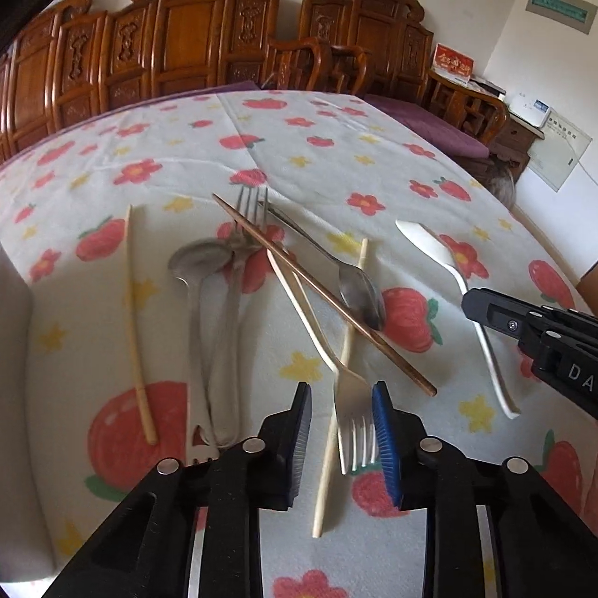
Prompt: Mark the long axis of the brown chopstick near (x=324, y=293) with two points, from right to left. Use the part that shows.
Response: (x=436, y=394) and (x=212, y=194)

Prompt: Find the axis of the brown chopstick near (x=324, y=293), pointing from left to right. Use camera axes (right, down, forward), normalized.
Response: (0.68, 0.64, -0.36)

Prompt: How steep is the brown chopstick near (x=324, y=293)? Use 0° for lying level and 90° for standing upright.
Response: 1°.

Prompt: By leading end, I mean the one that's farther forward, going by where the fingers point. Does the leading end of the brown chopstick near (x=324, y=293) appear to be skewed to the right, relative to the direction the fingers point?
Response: Nope.

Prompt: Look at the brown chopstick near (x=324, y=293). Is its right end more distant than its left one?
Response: Nope.

